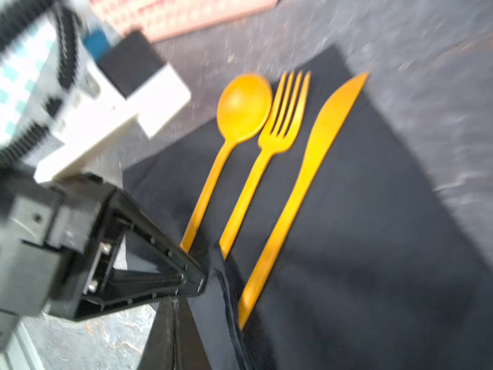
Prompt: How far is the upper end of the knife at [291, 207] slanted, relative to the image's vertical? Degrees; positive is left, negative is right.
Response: -25

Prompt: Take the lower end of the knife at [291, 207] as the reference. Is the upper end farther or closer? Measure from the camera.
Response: Farther

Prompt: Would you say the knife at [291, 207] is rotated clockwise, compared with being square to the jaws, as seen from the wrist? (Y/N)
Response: Y

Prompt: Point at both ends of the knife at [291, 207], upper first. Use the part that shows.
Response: [353, 71] and [236, 325]

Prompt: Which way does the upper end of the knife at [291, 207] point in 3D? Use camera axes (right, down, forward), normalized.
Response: [0.42, -0.89, 0.18]

